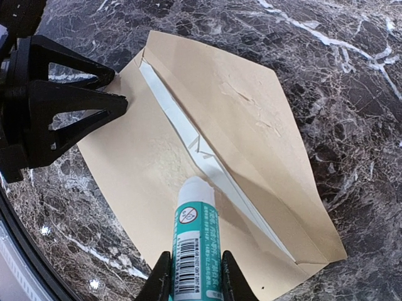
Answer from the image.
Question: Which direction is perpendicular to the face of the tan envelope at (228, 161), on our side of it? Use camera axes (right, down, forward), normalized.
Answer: [-0.31, -0.08, -0.95]

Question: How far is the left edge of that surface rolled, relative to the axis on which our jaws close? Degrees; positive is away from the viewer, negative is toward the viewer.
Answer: 19

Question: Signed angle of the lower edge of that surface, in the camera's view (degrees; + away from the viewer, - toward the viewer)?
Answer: -2

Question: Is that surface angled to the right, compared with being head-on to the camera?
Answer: Nope.

